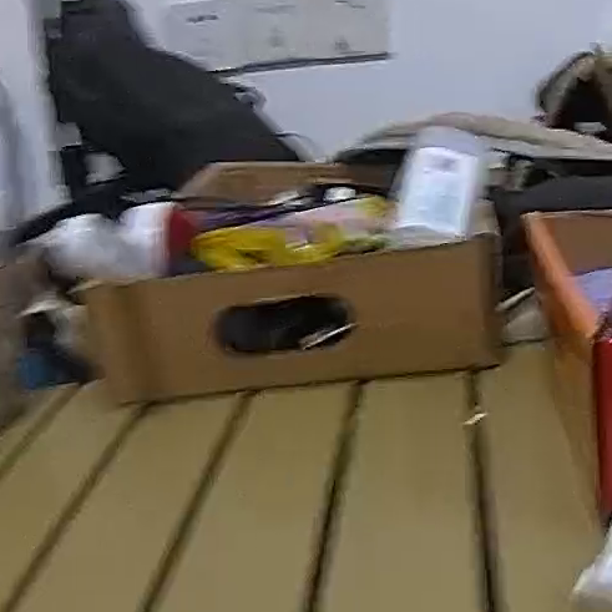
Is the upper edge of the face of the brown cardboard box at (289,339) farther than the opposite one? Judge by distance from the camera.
No

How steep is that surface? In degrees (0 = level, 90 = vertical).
88 degrees

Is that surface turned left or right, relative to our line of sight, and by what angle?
Left by 8 degrees

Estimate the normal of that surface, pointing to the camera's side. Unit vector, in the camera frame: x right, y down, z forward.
(-0.11, 0.31, -0.94)

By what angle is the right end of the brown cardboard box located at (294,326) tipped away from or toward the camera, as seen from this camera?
Toward by 11 degrees

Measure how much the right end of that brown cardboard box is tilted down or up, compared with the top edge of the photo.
Up by 8 degrees

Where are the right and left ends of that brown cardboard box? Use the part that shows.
(501,301) and (88,358)

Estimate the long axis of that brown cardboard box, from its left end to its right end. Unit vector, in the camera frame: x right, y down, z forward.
(0.98, -0.12, -0.16)

